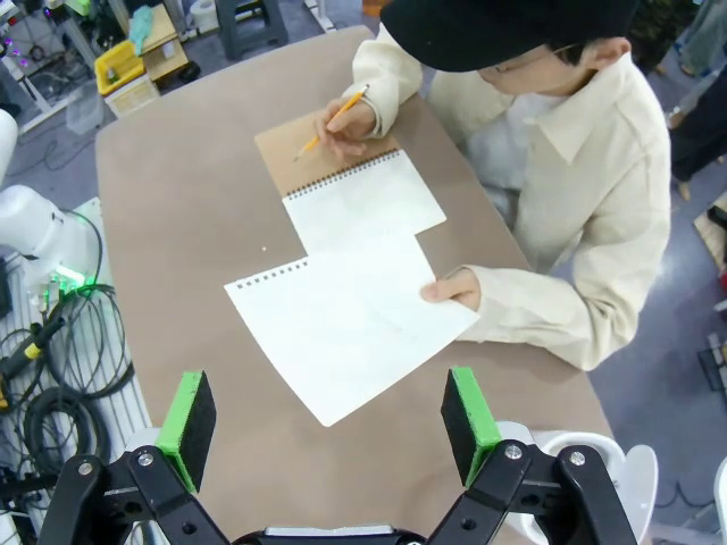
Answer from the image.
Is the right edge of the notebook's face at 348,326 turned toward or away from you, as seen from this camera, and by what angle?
2° toward
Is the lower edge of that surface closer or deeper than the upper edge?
closer
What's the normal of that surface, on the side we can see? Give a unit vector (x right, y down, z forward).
(-0.01, -0.33, -0.94)
